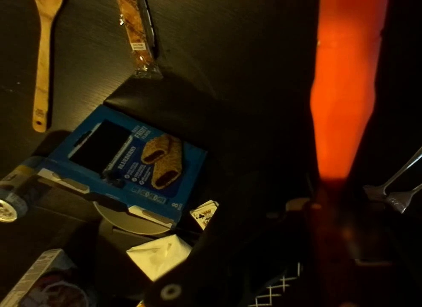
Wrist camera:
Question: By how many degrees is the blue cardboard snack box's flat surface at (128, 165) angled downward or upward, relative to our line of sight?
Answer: upward by 36°

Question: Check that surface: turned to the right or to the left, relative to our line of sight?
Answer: to the right

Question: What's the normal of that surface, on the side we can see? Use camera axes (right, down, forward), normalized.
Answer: (0.33, -0.61, -0.72)

